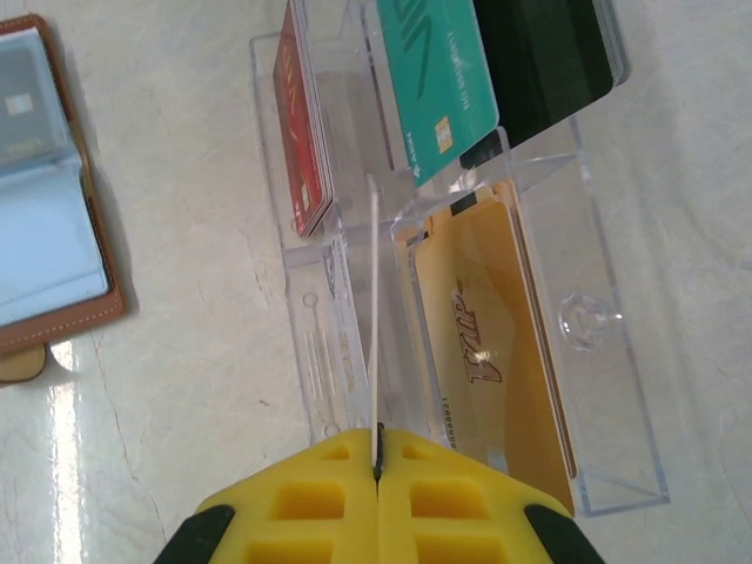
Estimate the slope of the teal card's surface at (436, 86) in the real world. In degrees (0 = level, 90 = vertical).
69 degrees
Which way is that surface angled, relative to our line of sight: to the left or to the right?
Left
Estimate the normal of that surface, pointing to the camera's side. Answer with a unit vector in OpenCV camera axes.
x=-0.88, y=0.13, z=-0.45
